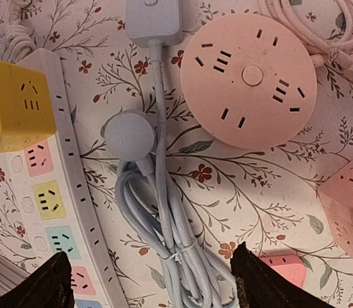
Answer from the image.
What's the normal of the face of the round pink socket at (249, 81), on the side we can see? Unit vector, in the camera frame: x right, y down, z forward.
[-0.15, 0.08, -0.99]

